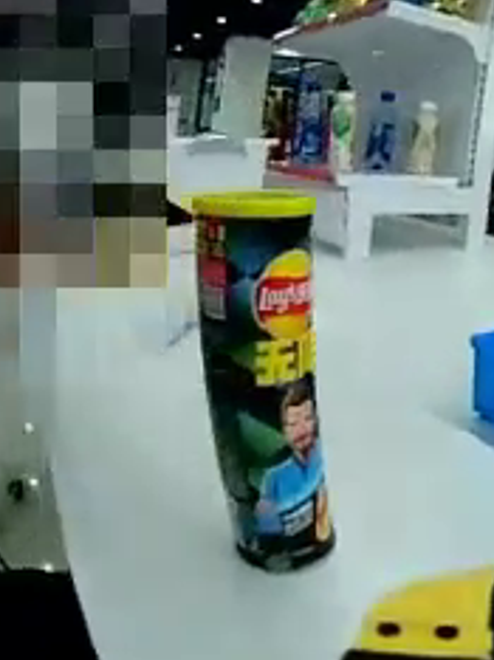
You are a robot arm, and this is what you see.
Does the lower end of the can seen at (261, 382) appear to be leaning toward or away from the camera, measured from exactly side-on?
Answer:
Away
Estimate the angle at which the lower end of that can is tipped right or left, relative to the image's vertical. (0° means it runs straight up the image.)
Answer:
Right by 4 degrees
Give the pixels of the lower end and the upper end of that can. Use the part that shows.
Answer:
(288, 570) and (261, 192)
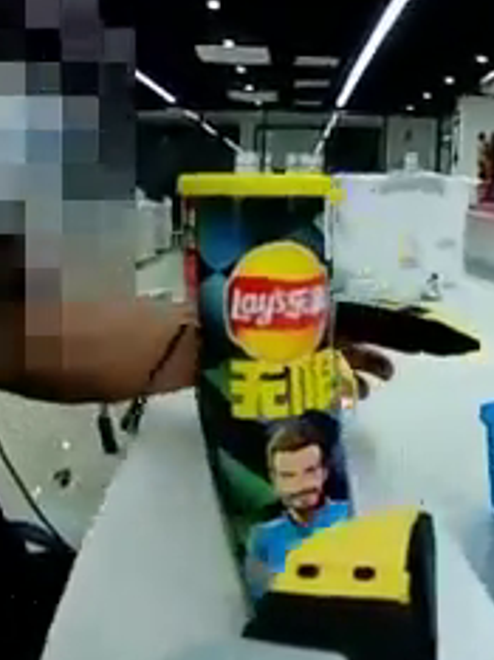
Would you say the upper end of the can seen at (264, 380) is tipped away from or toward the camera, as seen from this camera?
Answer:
Toward
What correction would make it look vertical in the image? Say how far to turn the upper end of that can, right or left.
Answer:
Turn it right by 4 degrees
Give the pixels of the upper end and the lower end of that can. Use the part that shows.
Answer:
(265, 171) and (293, 587)
